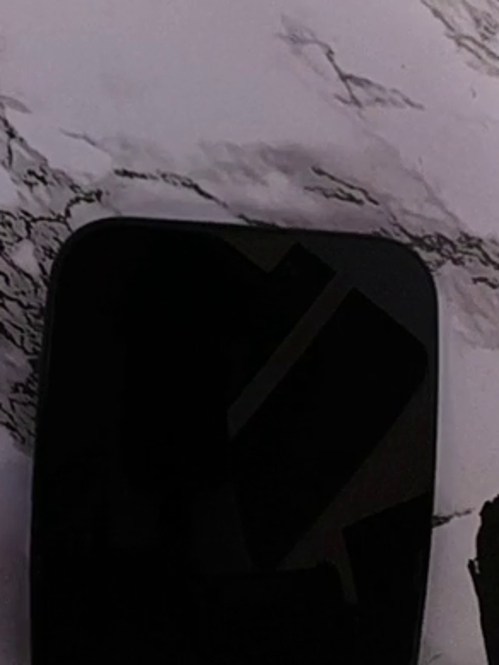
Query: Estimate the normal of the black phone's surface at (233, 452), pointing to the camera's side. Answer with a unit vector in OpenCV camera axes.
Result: (0.14, -0.09, -0.99)
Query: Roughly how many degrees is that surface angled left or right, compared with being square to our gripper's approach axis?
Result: 7° right
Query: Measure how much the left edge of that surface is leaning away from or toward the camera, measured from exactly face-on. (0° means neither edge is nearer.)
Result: 7° toward
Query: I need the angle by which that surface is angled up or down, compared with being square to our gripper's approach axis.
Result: 39° up
